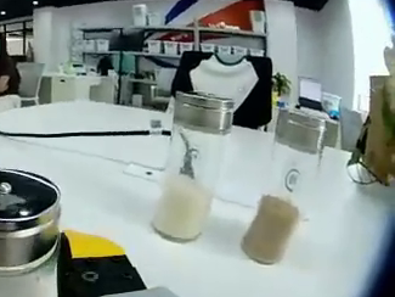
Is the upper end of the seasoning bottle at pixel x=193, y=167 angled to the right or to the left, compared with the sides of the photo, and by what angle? 11 degrees right
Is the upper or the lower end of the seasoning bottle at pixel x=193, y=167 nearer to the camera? upper
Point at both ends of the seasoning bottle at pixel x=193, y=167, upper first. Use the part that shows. x=203, y=93 and x=173, y=240
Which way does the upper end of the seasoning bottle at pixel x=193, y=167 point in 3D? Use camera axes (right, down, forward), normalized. x=0.16, y=-0.95, z=-0.25
